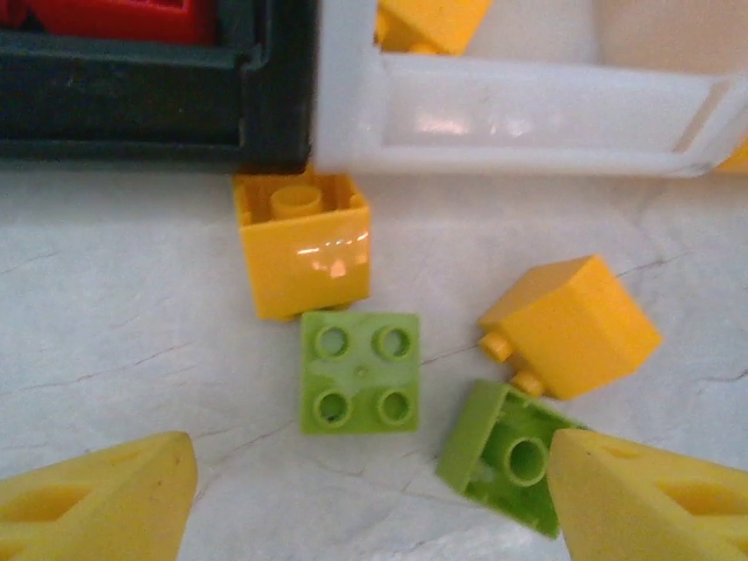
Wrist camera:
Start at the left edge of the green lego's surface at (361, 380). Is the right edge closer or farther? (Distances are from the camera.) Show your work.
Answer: Normal (right, down, forward): x=0.19, y=-0.01, z=-0.98
Result: Farther.
